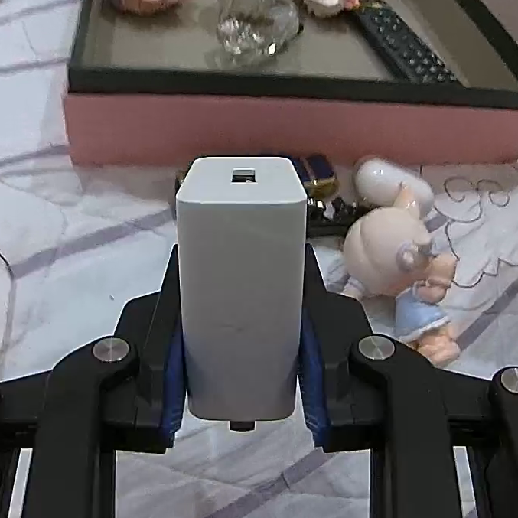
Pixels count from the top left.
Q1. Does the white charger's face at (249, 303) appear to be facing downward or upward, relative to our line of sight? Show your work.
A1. Normal (right, down, forward): [0.11, 0.39, -0.92]
Result: down

